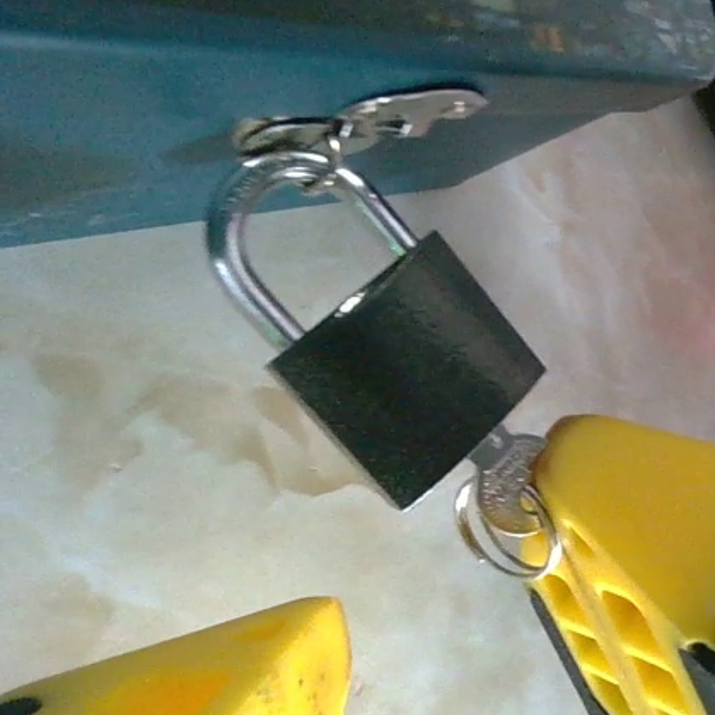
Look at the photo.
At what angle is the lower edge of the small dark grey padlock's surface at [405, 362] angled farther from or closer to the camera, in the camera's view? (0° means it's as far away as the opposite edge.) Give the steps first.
Normal (right, down, forward): (0.12, 0.00, -0.99)
Result: 0 degrees
